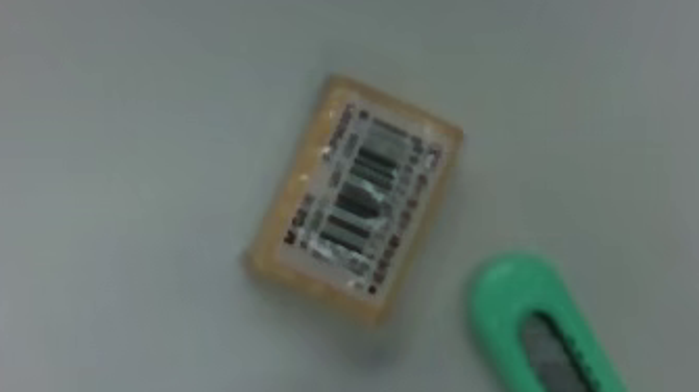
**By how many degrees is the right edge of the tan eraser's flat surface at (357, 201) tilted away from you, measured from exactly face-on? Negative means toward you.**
5

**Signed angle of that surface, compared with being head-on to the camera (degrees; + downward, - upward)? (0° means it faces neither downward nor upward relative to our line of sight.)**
-5

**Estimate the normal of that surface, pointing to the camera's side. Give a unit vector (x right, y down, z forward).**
x=0.09, y=-0.09, z=-0.99

